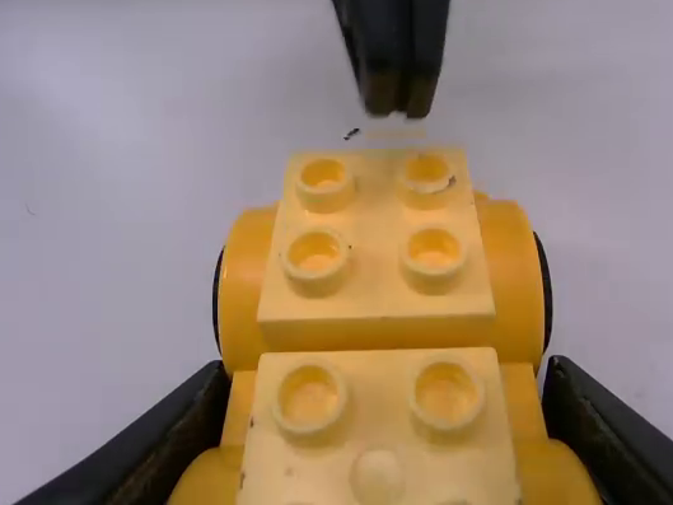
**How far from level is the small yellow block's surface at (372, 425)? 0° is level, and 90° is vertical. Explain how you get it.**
Normal (right, down, forward): [-0.11, -0.60, -0.79]
Up: [-0.13, -0.59, -0.80]
Result: 1 degree

